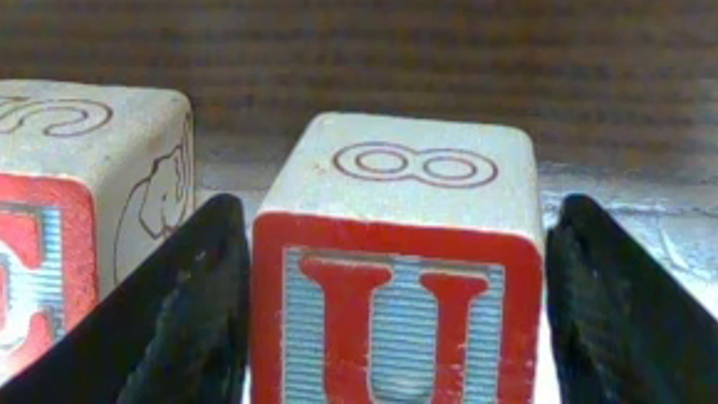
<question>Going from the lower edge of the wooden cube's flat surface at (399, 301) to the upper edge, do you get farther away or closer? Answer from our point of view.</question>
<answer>Closer.</answer>
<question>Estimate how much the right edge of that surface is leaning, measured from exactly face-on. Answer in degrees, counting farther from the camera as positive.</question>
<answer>-6</answer>
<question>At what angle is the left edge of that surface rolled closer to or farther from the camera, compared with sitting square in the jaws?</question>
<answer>6° farther from the camera.</answer>
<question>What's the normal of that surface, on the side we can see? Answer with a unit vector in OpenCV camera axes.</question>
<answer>[-0.14, 0.33, -0.93]</answer>
